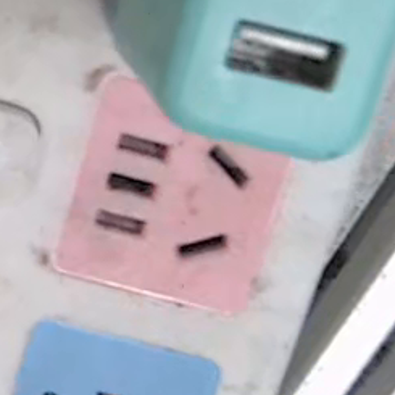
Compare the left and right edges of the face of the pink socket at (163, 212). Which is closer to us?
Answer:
left
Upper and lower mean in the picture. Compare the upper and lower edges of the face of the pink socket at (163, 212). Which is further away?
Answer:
lower
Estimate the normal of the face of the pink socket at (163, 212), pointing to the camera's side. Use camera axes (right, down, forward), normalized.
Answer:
x=0.19, y=0.37, z=-0.91
